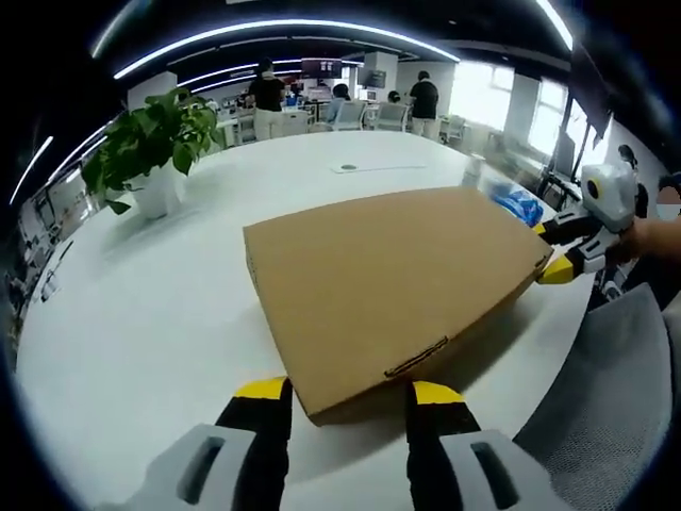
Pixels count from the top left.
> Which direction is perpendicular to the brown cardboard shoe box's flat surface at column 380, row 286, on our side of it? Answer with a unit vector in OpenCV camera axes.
[0.02, -0.74, -0.67]
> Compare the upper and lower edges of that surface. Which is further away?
Upper.
